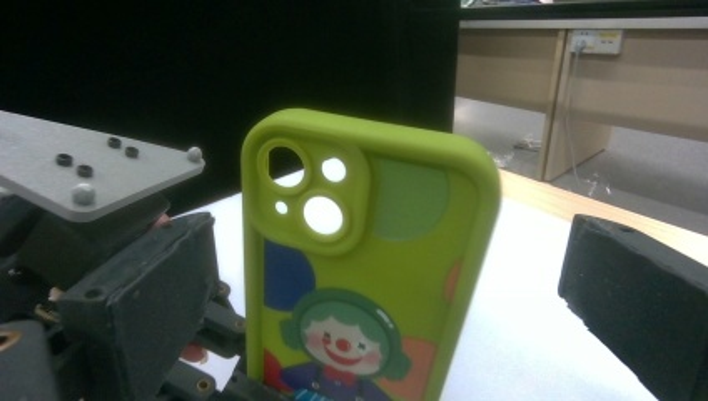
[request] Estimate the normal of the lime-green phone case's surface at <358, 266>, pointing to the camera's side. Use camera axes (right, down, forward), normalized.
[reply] x=-0.25, y=0.38, z=-0.89
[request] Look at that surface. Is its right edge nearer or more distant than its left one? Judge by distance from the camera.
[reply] Nearer.
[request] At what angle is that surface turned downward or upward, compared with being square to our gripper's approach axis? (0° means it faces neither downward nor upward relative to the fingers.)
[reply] 6 degrees down.
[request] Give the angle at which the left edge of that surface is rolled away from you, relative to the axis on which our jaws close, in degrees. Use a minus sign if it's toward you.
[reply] 15
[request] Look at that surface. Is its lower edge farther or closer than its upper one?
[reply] Farther.
